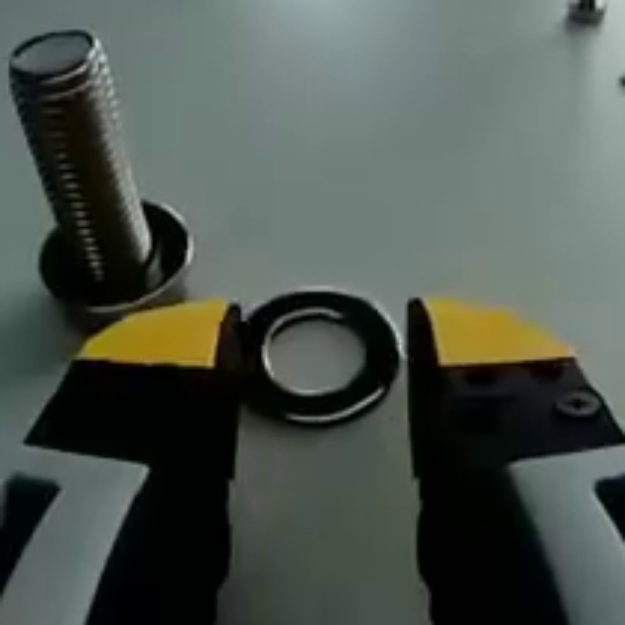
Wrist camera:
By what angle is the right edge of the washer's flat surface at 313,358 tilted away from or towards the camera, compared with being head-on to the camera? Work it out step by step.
Normal (right, down, forward): x=-0.05, y=-0.60, z=-0.80
Result: Towards the camera by 3°.
